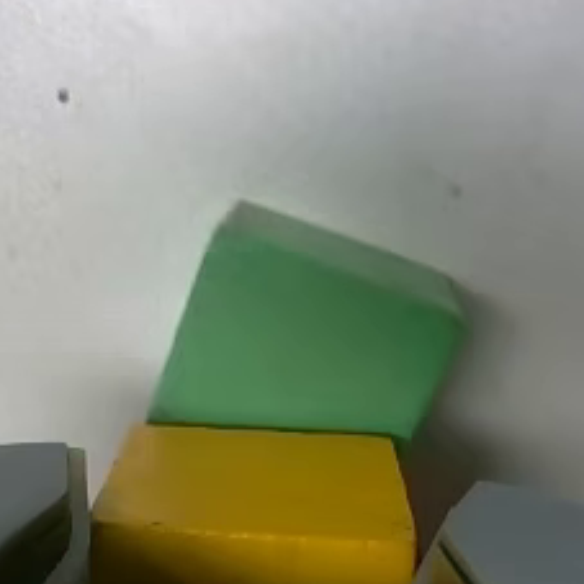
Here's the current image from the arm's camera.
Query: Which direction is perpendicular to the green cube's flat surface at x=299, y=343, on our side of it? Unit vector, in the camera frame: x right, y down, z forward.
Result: x=0.09, y=-0.02, z=-1.00
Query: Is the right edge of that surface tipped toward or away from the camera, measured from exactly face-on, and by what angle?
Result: 5 degrees away
